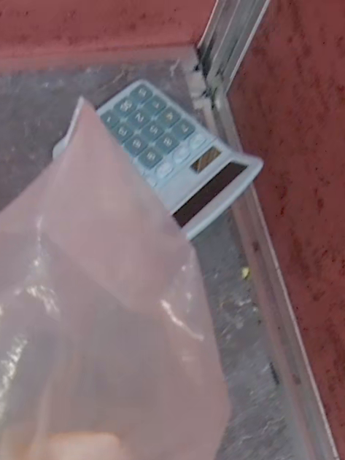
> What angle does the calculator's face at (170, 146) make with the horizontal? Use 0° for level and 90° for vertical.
9°
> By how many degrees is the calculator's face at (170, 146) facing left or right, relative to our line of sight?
12° right
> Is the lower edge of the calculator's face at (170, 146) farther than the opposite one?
No
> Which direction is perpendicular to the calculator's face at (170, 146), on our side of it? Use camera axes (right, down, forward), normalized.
x=0.16, y=-0.63, z=-0.76
